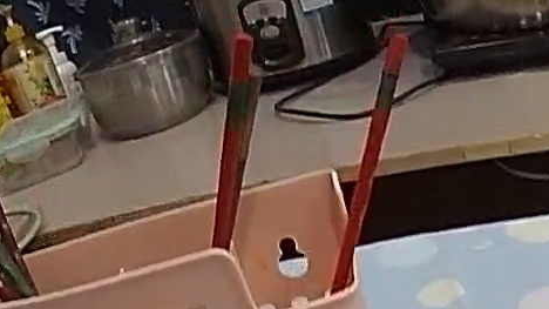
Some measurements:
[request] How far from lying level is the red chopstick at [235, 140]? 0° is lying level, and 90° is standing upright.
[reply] 66°
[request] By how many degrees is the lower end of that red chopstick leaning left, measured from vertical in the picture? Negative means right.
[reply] 6
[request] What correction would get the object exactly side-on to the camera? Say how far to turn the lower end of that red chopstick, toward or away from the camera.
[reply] turn it toward the camera by 20°
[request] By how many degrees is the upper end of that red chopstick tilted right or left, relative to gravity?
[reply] right by 23°
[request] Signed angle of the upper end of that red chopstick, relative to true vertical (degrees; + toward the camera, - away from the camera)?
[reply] 6
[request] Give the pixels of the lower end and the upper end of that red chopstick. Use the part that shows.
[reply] [223, 249] and [247, 32]
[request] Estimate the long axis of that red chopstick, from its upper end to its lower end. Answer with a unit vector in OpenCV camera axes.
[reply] [-0.13, 0.93, 0.35]
